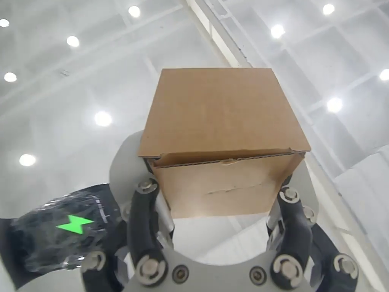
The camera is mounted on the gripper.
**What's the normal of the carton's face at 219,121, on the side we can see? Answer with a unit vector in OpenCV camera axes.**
[-0.12, -0.66, -0.74]

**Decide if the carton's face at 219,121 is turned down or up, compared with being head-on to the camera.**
Up

